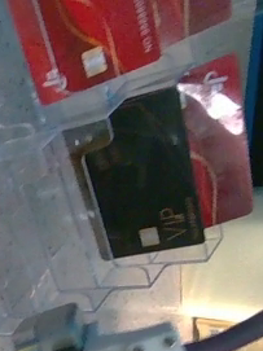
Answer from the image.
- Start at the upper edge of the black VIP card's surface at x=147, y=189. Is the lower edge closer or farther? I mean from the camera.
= farther
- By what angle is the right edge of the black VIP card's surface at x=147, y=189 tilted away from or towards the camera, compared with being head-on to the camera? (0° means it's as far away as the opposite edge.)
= away by 6 degrees
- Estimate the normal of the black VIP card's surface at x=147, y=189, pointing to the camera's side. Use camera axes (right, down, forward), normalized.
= [0.07, 0.41, -0.91]
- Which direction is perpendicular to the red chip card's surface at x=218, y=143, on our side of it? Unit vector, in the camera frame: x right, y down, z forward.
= [0.25, 0.35, -0.90]
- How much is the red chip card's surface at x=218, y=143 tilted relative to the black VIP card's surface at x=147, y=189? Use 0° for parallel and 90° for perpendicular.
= 11 degrees
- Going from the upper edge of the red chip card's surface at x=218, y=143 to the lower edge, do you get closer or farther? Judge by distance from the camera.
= farther
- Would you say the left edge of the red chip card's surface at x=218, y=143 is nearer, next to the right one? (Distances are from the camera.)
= yes
